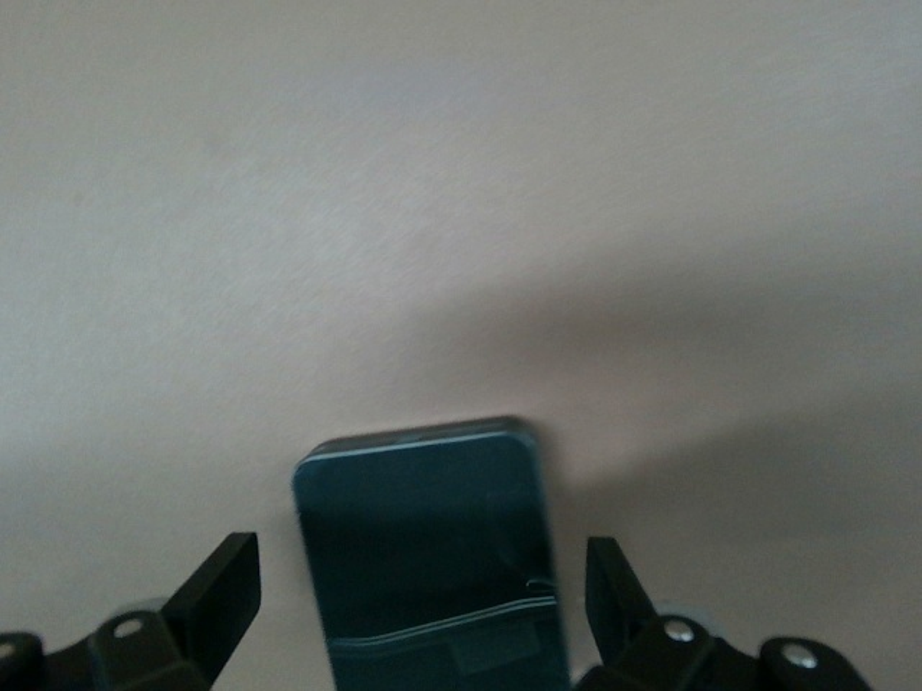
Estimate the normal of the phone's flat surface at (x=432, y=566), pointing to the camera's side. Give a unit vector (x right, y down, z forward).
(-0.10, 0.11, -0.99)
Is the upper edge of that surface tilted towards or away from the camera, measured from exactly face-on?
Towards
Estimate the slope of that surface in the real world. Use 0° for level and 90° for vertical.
1°
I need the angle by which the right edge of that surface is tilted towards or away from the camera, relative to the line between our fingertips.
Towards by 6°
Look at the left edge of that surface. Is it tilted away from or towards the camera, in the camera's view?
Away
